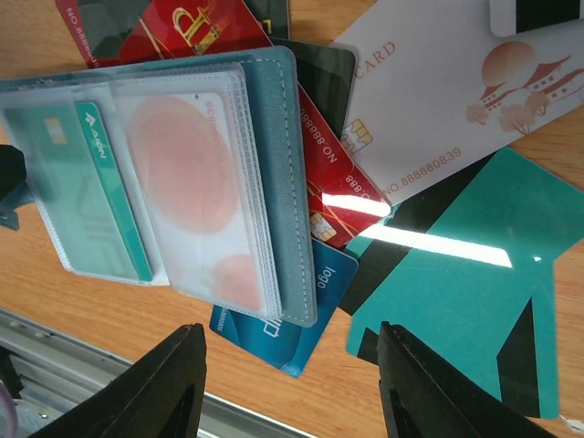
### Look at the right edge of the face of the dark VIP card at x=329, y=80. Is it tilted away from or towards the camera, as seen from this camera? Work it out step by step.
Normal (right, down, forward): (-0.31, 0.41, -0.86)
Result: towards the camera

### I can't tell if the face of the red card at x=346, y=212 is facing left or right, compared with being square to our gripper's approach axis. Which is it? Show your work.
Normal (right, down, forward): (-0.28, 0.45, -0.85)
Fingers: (0.00, -0.44, 0.90)
Result: left

